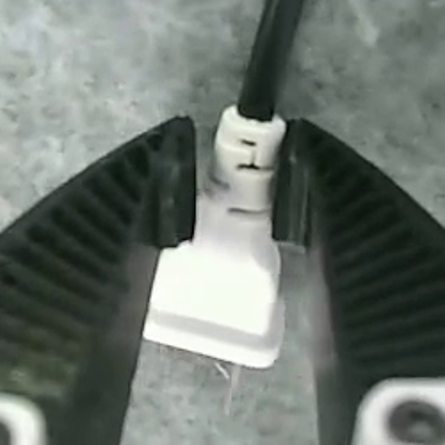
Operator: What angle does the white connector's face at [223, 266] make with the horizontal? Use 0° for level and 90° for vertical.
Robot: 12 degrees
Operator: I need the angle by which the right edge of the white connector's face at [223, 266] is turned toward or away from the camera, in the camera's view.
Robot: Toward the camera by 15 degrees
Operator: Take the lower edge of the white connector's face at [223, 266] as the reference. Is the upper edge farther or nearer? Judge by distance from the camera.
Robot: Nearer
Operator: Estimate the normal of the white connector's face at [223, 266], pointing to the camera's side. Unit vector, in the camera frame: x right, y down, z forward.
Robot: [-0.22, 0.50, -0.84]
